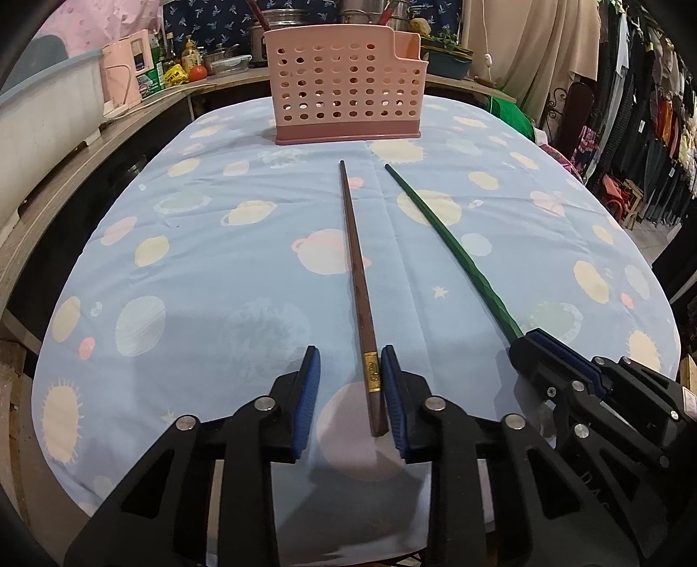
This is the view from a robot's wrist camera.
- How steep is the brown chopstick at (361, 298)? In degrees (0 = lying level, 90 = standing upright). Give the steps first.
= Ends: upper (341, 160); lower (379, 437)
Axis, lower to upper (right, down, forward): (-0.08, -0.77, 0.63)
Up: (0.01, -0.61, -0.79)
Result: 2 deg
